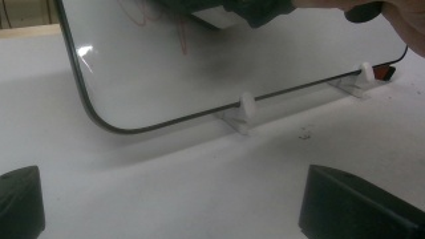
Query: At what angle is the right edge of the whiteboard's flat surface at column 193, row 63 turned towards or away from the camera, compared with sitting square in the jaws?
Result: Away from the camera by 23 deg
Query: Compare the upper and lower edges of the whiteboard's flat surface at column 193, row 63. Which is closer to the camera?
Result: The lower edge
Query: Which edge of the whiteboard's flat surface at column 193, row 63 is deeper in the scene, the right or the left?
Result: The right edge
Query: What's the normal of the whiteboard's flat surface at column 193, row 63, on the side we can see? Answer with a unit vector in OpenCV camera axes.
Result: x=0.59, y=-0.11, z=-0.80
